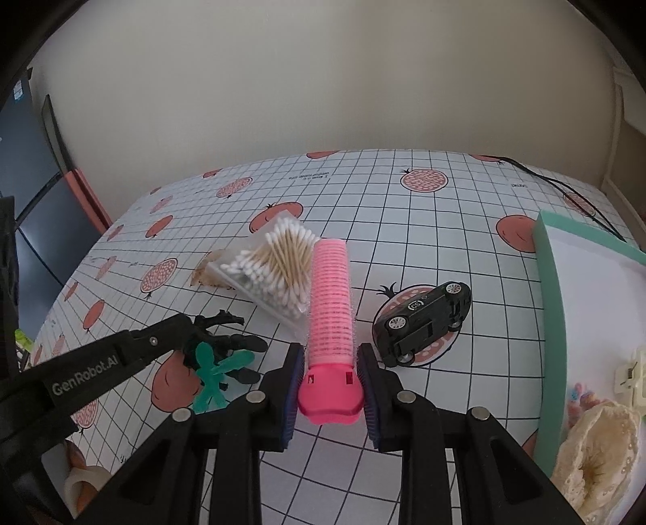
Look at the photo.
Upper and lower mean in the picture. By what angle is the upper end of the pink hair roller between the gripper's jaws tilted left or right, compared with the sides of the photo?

1 deg left

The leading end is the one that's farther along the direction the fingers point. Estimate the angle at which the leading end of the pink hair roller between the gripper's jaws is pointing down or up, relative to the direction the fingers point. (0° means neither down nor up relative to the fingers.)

36 deg up

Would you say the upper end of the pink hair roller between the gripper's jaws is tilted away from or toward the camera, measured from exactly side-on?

Away

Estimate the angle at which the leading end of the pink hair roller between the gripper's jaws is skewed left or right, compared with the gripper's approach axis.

0 deg

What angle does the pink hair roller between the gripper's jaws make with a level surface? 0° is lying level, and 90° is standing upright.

1 deg

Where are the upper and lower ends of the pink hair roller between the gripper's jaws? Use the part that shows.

(329, 239) and (332, 424)

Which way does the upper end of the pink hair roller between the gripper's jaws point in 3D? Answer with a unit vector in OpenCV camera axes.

(0.01, -0.71, 0.70)

